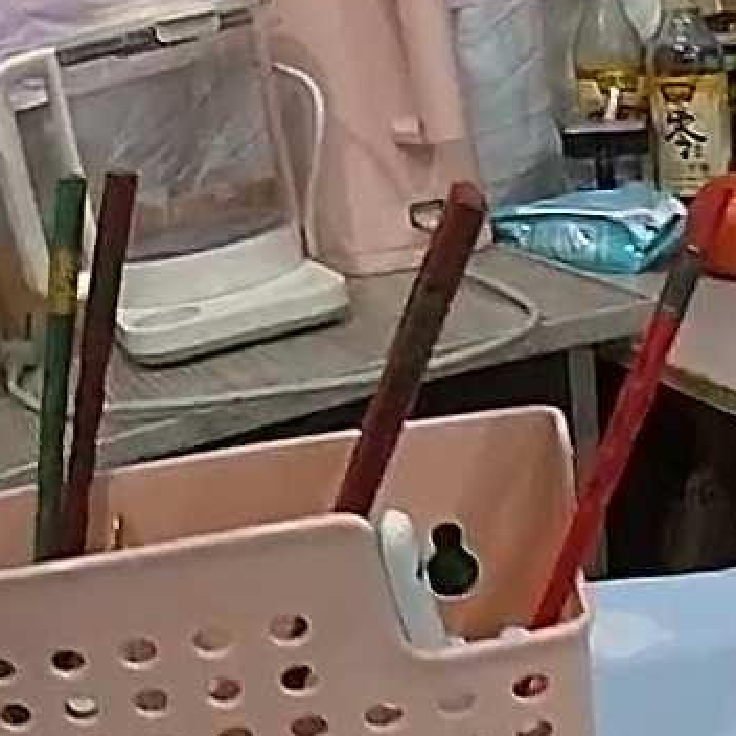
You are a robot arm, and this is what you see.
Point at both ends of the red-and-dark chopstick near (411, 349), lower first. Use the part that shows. (350, 515) and (475, 186)
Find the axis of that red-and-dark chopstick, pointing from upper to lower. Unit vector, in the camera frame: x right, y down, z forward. (-0.32, 0.92, 0.22)
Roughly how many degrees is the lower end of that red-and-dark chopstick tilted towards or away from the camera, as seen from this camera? Away from the camera by 12°.
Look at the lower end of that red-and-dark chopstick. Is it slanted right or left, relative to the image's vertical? Left.
